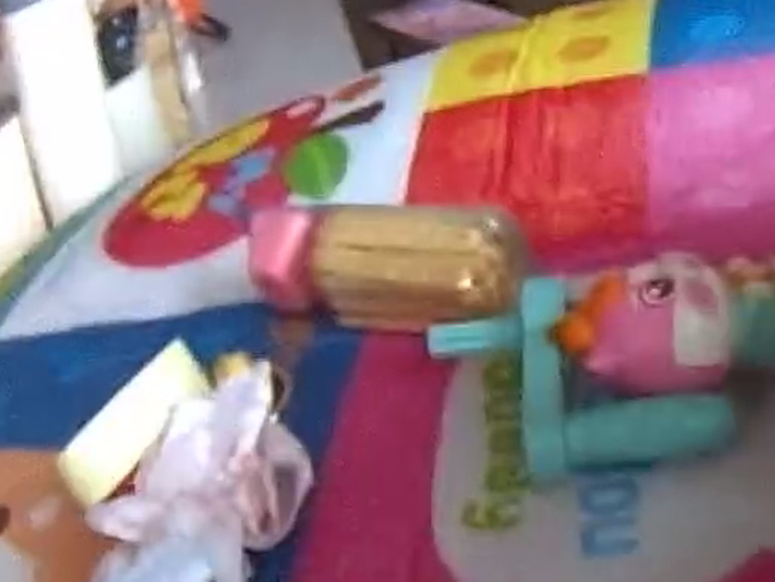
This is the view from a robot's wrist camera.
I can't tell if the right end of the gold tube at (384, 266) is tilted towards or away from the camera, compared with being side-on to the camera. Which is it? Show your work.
Ends: right (529, 270); left (241, 262)
Axis, left to right (right, down, forward): (0.78, 0.03, -0.63)
Result: towards
